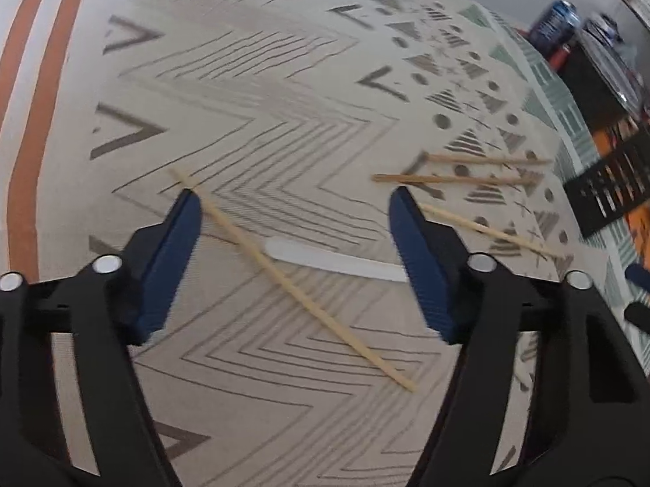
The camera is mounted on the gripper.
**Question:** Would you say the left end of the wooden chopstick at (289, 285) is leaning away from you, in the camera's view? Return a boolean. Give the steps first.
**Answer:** Ends: left (174, 165); right (416, 389)
Axis, right to left (right, down, forward): x=-0.70, y=-0.69, z=-0.15
Result: False

